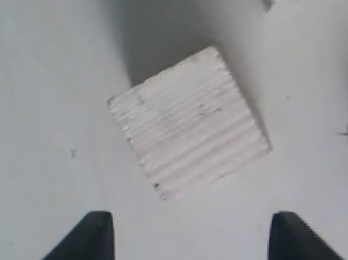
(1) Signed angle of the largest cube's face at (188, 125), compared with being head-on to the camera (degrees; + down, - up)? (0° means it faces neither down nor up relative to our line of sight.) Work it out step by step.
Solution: Normal (right, down, forward): [-0.16, 0.14, -0.98]
Result: 7
